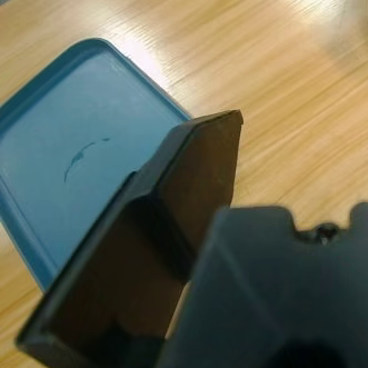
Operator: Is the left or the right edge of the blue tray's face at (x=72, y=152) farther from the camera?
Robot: the left edge
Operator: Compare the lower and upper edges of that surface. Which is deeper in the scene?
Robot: the upper edge
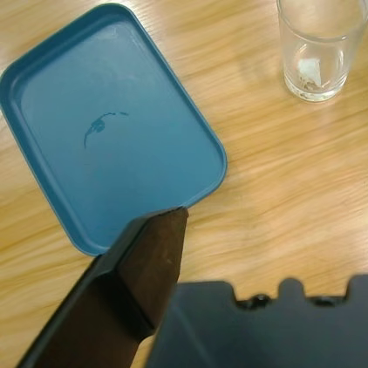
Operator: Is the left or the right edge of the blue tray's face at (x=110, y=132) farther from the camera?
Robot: the left edge
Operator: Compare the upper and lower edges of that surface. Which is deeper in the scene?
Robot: the upper edge
